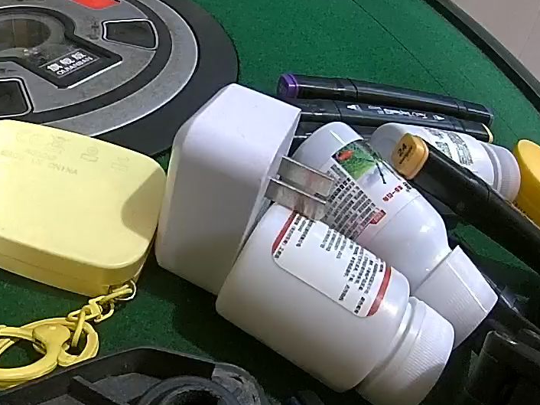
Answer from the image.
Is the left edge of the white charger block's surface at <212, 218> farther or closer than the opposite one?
farther

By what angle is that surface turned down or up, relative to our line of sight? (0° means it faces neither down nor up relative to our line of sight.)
37° down

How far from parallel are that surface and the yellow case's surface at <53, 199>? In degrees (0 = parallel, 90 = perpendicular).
81°

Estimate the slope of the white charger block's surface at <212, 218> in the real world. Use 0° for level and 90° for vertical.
83°

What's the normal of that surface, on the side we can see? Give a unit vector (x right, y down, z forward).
[-0.21, 0.54, -0.81]

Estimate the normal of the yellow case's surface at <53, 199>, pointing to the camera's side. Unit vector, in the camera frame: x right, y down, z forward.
[0.35, -0.63, -0.69]

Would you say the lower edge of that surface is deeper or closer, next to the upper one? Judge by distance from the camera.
closer

